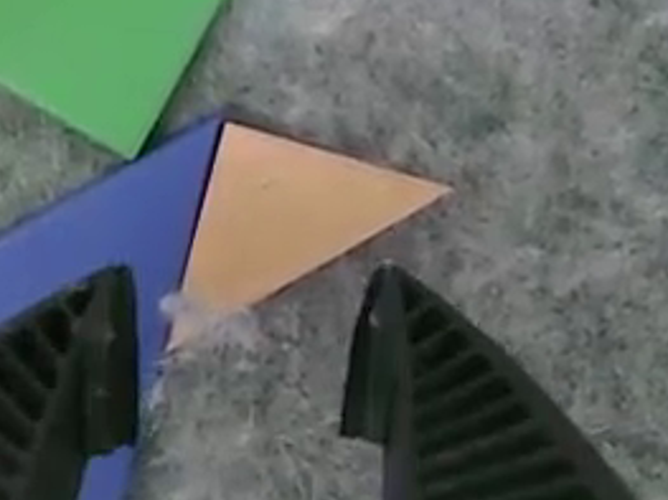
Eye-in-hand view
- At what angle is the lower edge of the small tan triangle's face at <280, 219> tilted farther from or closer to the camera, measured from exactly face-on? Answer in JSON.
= {"direction": "farther", "degrees": 6}
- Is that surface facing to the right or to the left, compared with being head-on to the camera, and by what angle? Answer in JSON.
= {"direction": "right", "degrees": 13}
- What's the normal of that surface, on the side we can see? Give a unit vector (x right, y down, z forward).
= x=0.27, y=0.13, z=-0.95
